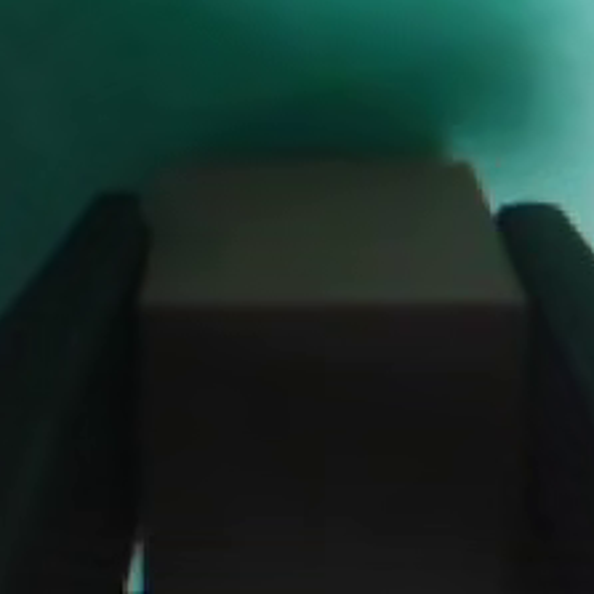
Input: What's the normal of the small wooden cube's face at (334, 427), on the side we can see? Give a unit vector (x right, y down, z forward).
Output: [0.02, 0.38, -0.92]
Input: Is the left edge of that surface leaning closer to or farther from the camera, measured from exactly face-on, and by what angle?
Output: closer by 3°
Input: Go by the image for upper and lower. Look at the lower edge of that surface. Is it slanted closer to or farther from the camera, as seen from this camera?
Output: farther
